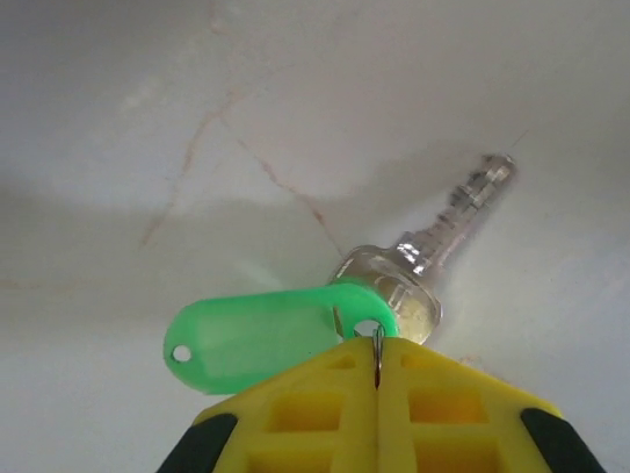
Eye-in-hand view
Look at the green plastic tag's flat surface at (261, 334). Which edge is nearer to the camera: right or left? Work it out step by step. Normal (right, down, forward): [-0.24, 0.09, -0.97]
Result: The right edge
